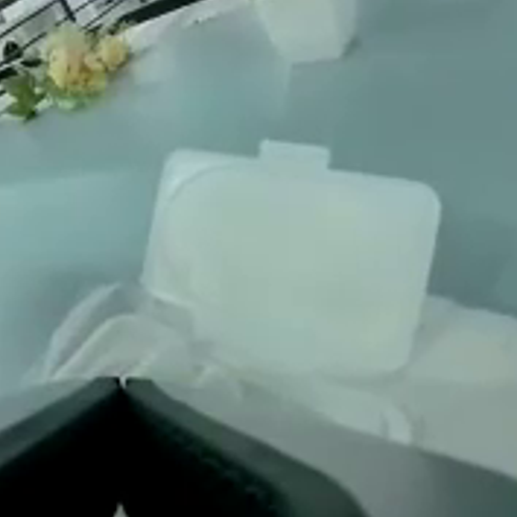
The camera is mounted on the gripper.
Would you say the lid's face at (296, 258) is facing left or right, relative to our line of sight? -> left
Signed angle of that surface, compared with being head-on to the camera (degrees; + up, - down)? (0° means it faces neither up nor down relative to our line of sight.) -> -1
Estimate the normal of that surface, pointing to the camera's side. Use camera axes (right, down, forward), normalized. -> x=-0.27, y=0.02, z=-0.96
